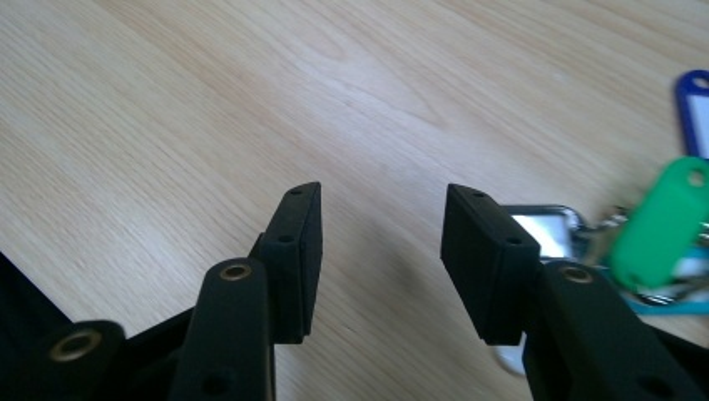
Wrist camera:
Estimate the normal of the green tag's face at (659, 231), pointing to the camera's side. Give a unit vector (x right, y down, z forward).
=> [-0.22, -0.16, -0.96]
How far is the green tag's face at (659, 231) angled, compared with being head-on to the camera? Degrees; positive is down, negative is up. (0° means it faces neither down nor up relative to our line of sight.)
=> -6
